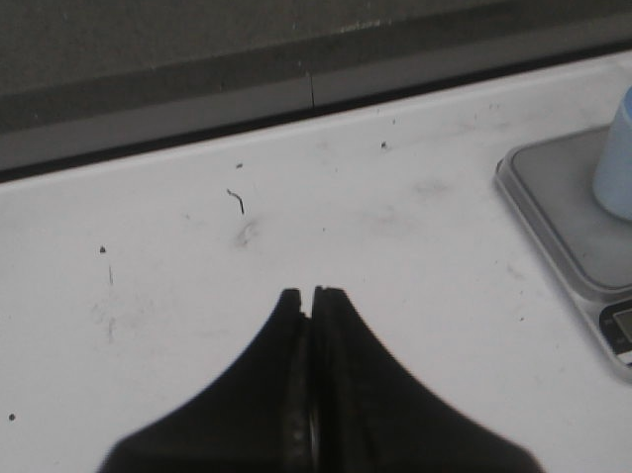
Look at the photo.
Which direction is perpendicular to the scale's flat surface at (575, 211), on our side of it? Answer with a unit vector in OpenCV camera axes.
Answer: [-0.09, -0.57, -0.82]
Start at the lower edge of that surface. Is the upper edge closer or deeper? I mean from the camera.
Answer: deeper
